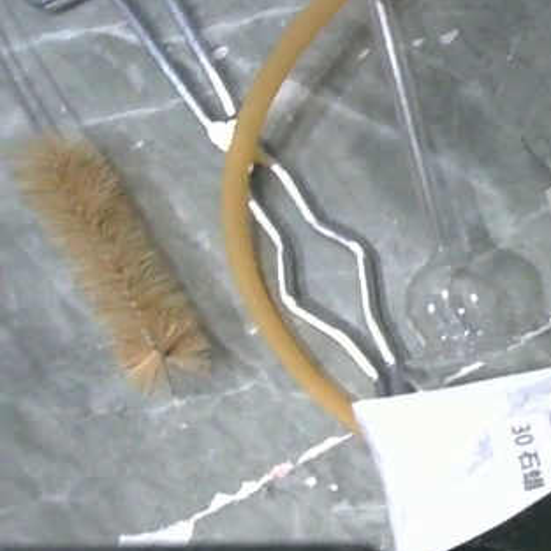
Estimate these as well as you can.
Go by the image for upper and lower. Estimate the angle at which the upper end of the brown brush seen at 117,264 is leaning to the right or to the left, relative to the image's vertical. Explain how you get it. Ends: upper 39,136; lower 185,378
Result: 31 deg to the left
